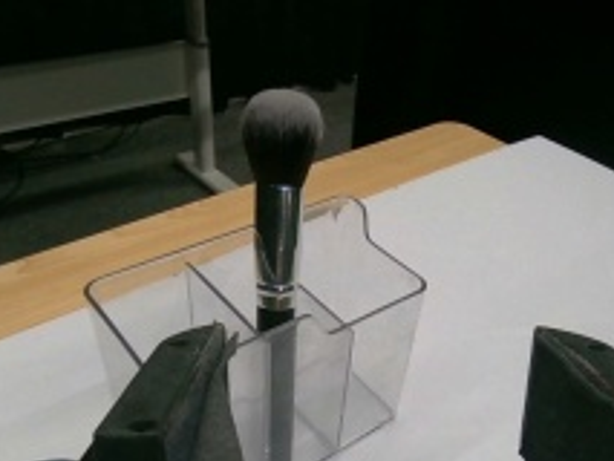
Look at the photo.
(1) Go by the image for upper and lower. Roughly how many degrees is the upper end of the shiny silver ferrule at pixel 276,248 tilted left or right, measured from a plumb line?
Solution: 1° right
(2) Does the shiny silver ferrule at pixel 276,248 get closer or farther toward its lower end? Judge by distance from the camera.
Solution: Farther
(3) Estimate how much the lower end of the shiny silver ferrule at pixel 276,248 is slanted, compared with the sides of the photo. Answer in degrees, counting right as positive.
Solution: -2
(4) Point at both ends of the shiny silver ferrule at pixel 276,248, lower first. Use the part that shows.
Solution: 275,309 and 279,185
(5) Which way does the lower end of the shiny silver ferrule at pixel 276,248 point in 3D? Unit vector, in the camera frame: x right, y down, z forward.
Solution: (-0.05, 0.99, 0.15)
